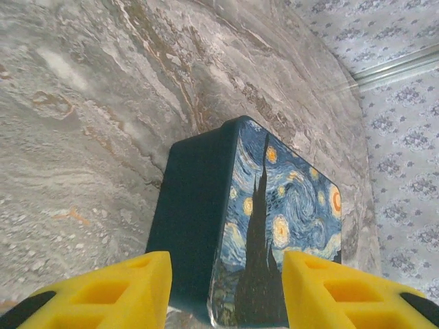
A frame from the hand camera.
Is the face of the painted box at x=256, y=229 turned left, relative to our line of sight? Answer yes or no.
no
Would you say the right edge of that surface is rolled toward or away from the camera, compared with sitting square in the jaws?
away
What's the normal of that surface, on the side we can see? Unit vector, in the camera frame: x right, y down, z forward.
(0.71, -0.15, -0.68)
